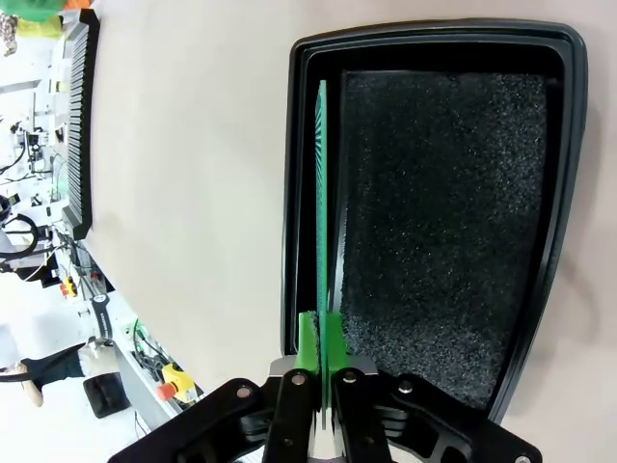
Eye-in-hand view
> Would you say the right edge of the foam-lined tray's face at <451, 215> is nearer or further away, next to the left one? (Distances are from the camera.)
Nearer.
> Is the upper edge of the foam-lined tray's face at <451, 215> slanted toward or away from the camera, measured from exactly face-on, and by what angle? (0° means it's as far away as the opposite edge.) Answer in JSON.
{"direction": "toward", "degrees": 6}
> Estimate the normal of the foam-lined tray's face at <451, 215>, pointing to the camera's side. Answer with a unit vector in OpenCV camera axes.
(-0.70, 0.14, -0.70)
